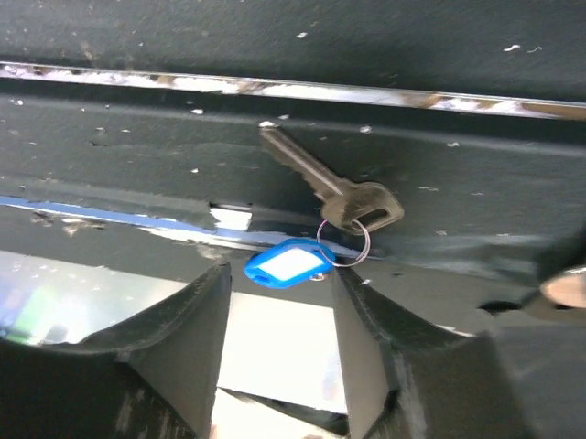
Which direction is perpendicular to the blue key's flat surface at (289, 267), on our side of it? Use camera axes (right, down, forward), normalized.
(-0.21, 0.73, -0.65)
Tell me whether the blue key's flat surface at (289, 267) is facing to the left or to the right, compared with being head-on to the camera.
To the left
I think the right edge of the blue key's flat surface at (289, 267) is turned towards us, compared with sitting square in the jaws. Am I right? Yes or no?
Yes
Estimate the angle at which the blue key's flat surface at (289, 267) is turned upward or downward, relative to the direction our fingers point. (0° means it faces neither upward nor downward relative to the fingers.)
Upward by 2°
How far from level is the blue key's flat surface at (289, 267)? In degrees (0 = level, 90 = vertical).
6°
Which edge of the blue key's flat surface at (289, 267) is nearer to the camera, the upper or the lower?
The upper edge
